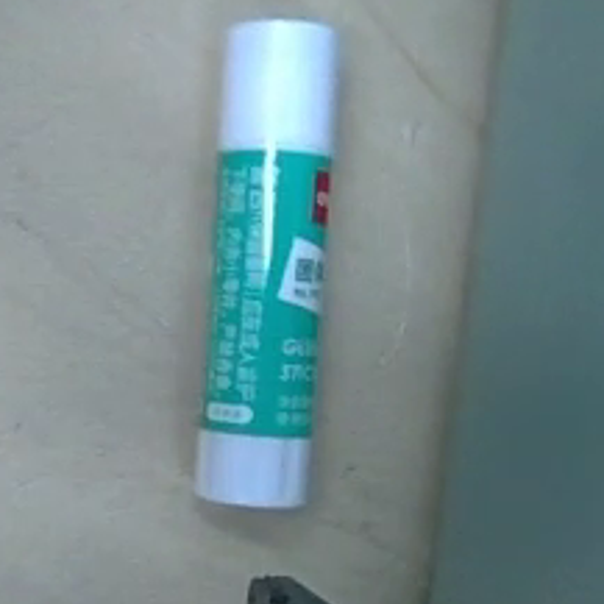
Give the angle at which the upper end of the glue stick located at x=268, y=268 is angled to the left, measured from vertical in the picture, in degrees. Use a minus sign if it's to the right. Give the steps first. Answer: Ends: upper x=288, y=22; lower x=249, y=506
Result: -5
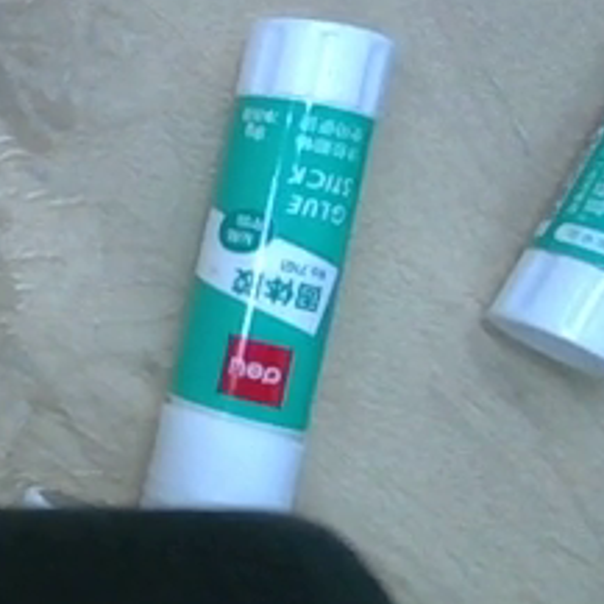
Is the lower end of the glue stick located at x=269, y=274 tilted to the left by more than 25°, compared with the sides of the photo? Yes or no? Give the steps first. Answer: Ends: lower x=209, y=526; upper x=326, y=22
Result: no
